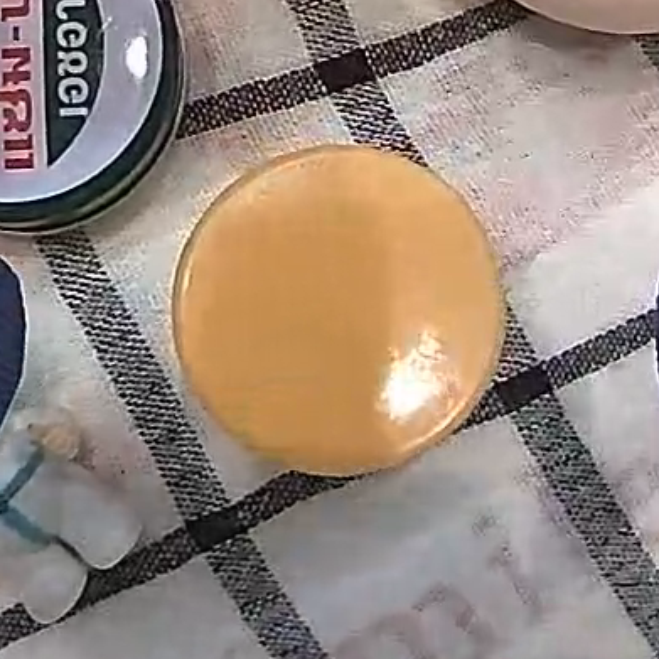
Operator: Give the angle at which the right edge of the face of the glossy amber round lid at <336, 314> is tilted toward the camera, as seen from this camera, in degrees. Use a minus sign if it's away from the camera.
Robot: -7
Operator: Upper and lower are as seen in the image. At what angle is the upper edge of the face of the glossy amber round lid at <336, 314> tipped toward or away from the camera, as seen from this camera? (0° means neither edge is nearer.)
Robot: Toward by 2°.
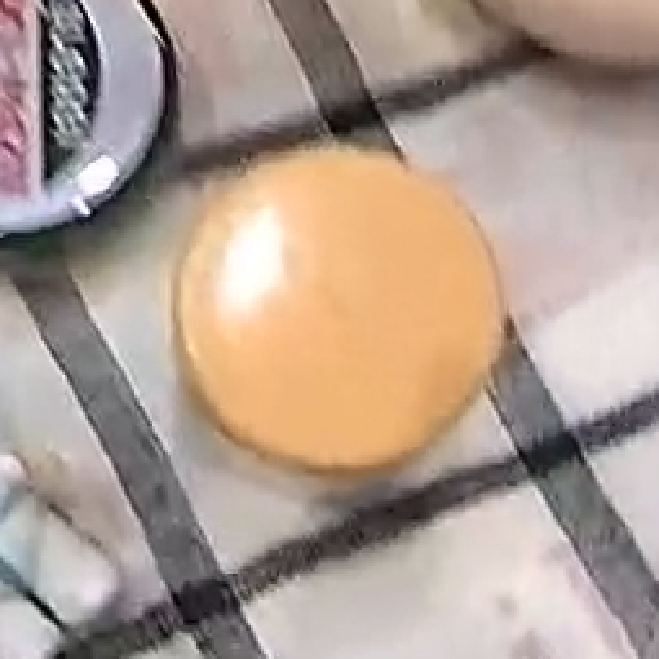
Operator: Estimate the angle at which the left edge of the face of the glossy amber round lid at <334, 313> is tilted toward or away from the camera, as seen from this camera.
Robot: Toward by 5°.
